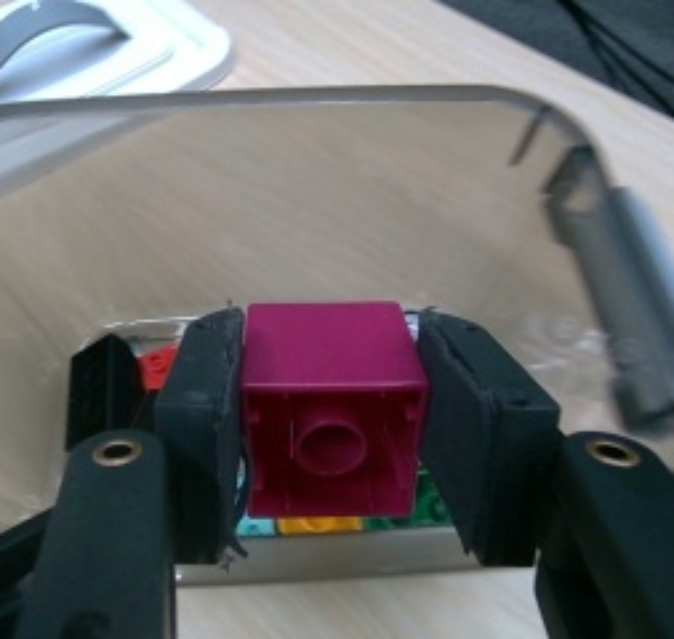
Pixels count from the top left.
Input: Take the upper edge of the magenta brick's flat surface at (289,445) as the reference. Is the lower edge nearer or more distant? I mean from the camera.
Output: more distant
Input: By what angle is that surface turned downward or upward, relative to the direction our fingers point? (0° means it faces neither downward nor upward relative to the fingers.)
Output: 4° downward
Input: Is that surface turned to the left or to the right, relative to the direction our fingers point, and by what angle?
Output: 0°
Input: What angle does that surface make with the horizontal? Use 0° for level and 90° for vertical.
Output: 53°
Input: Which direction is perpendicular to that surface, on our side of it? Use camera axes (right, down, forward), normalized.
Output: x=0.09, y=0.38, z=-0.92
